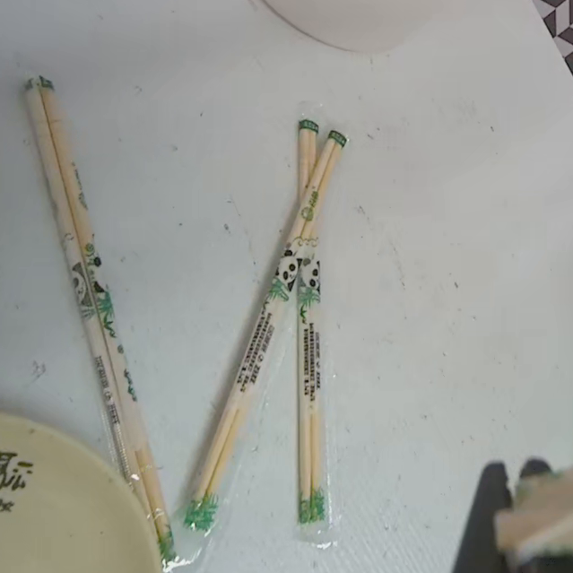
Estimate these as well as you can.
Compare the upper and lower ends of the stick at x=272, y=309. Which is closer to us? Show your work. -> Ends: upper x=336, y=132; lower x=193, y=528
Axis, lower to upper (right, down, forward): x=0.30, y=-0.87, z=0.40
Result: Lower
